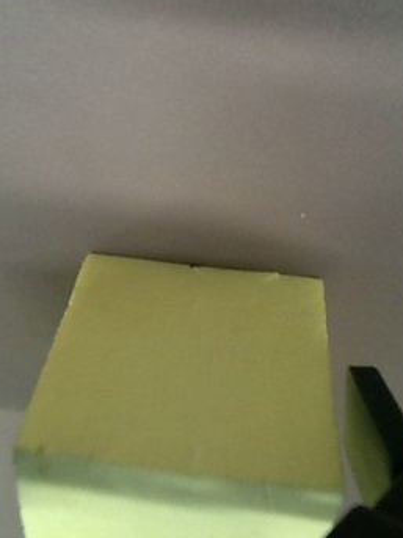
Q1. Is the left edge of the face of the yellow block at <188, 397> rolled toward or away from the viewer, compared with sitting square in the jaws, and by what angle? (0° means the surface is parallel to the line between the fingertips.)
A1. Toward the viewer by 4 deg

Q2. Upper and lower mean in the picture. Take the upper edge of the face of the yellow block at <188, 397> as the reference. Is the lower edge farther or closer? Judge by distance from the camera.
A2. Closer

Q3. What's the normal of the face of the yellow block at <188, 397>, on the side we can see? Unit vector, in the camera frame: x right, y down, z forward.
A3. [0.05, -0.74, -0.67]

